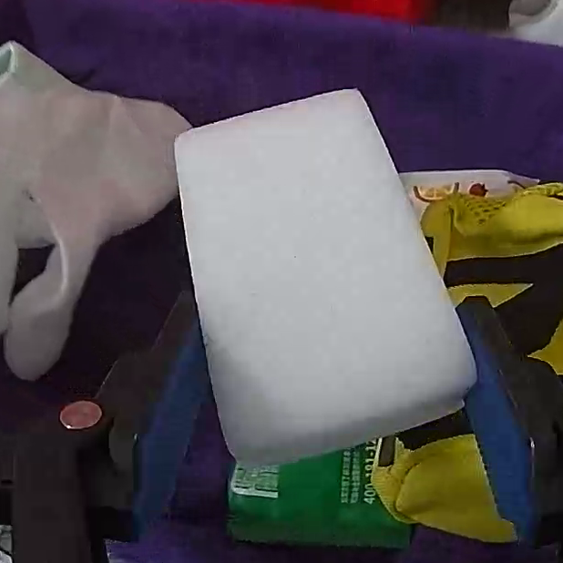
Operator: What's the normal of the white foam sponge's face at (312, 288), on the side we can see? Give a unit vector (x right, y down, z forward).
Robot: x=-0.14, y=-0.39, z=-0.91
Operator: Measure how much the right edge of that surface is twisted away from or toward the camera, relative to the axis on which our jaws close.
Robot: Toward the camera by 4°
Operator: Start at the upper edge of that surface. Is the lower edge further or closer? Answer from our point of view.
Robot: Closer
